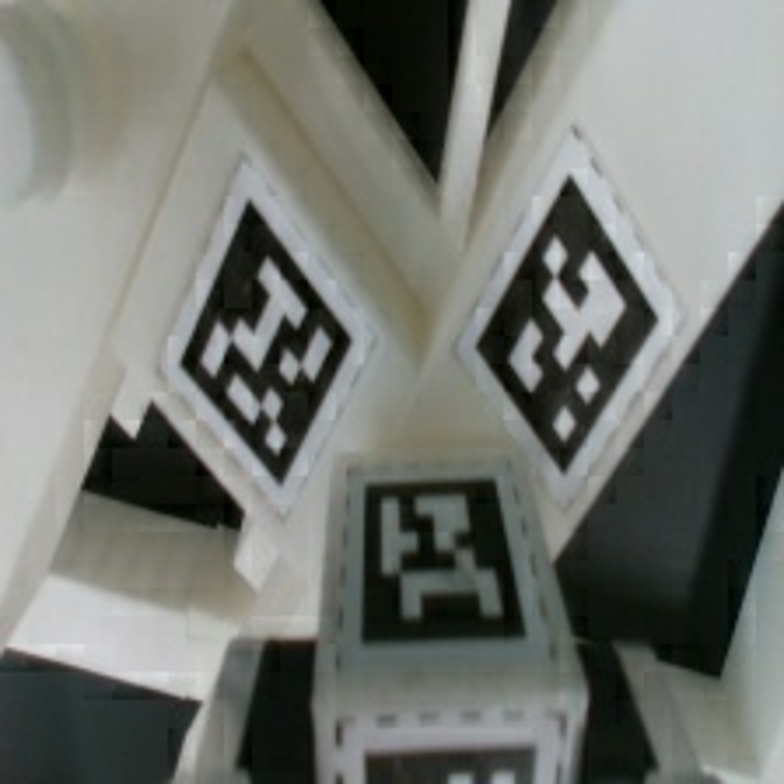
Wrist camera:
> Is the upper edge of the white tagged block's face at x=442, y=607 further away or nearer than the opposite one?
further away
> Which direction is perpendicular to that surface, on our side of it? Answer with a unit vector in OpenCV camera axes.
x=-0.01, y=-0.88, z=-0.47
